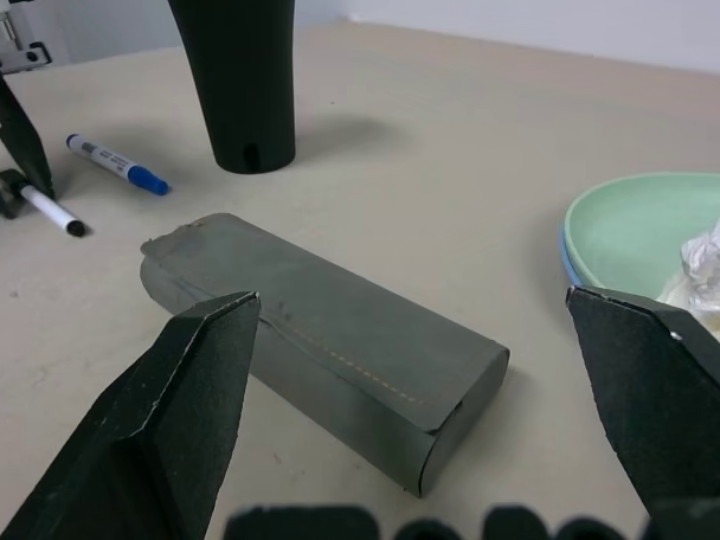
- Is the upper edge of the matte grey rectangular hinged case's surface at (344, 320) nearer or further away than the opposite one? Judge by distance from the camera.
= further away
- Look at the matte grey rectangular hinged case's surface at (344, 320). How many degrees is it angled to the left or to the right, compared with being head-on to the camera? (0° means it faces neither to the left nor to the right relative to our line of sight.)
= to the left by 4°
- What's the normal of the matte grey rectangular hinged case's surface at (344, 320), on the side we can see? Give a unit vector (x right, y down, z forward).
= (-0.02, -0.80, -0.60)
